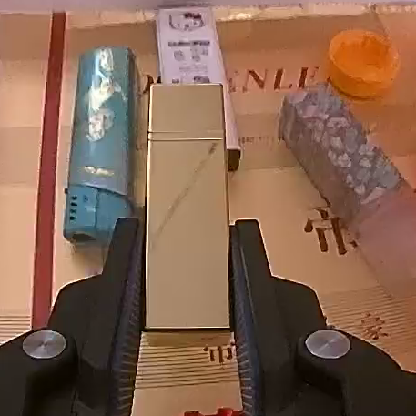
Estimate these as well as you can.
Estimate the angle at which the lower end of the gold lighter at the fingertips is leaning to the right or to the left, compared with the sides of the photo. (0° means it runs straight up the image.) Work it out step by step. Ends: lower (187, 331); upper (189, 81)
Result: 0 degrees
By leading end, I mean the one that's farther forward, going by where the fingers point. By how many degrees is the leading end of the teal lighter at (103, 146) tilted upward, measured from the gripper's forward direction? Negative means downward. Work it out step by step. Ends: upper (112, 45); lower (96, 246)
Axis, lower to upper (right, down, forward): [-0.05, -0.87, 0.50]
Fingers: [-0.04, -0.46, 0.89]
Result: 33
